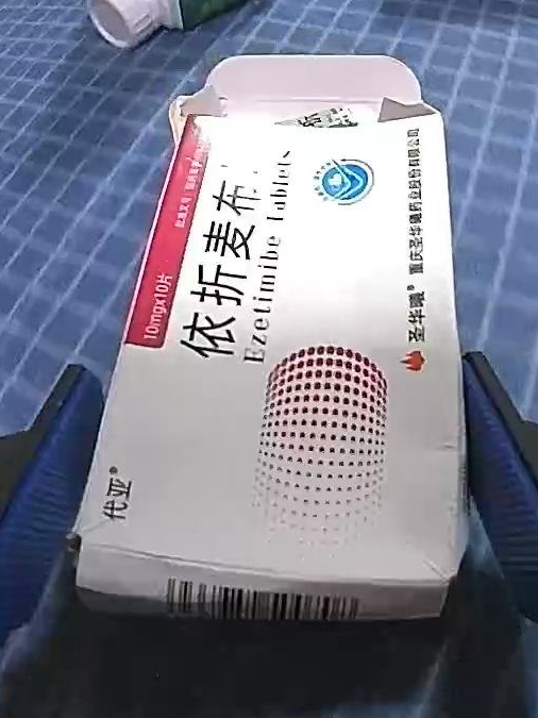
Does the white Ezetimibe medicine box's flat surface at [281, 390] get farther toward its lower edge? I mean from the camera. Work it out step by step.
Normal (right, down, forward): x=-0.08, y=-0.44, z=-0.89
Result: no

